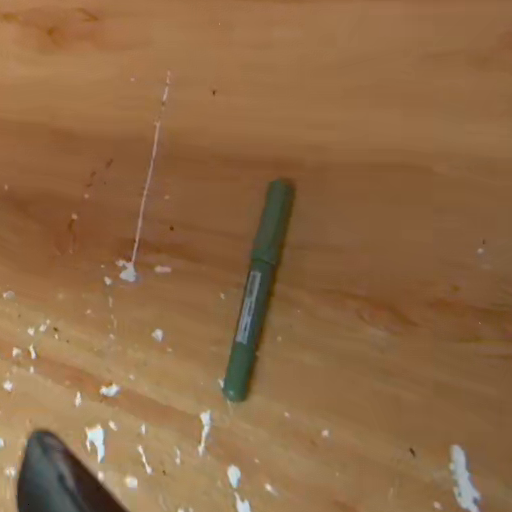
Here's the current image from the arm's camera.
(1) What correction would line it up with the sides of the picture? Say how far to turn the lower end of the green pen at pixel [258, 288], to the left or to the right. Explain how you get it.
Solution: Ends: lower [231, 400]; upper [284, 179]
Result: Turn it right by 13 degrees.
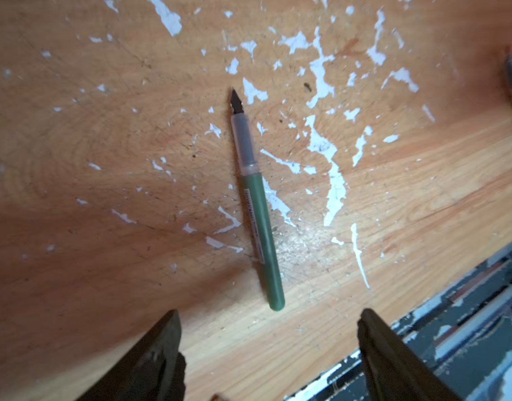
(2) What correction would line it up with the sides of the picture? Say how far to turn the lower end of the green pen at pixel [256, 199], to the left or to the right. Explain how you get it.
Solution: Ends: lower [279, 310]; upper [233, 89]
Result: Turn it left by 12 degrees.
